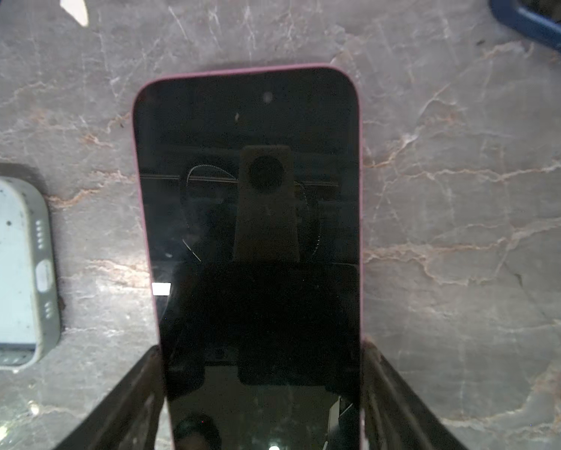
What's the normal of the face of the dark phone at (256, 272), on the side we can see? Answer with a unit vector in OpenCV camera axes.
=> x=0.03, y=0.13, z=-0.99
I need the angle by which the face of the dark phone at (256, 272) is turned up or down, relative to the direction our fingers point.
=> up by 21°
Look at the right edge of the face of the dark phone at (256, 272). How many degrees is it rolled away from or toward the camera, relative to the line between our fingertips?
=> toward by 3°
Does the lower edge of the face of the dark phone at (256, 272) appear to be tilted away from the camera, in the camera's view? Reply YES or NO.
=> YES
